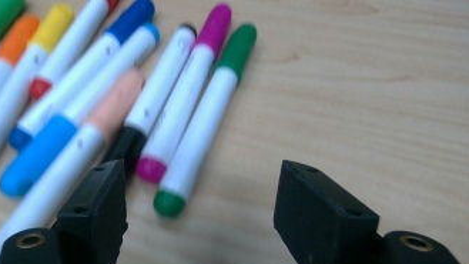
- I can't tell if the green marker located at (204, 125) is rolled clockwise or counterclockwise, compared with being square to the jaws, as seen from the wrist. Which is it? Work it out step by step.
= Ends: upper (249, 23); lower (163, 216)
Axis, lower to upper (right, down, forward): [0.28, -0.76, 0.59]
Fingers: [-0.20, -0.19, 0.96]
Result: Clockwise.
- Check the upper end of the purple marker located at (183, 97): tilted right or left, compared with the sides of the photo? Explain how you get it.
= Ends: upper (226, 3); lower (145, 180)
Result: Right.
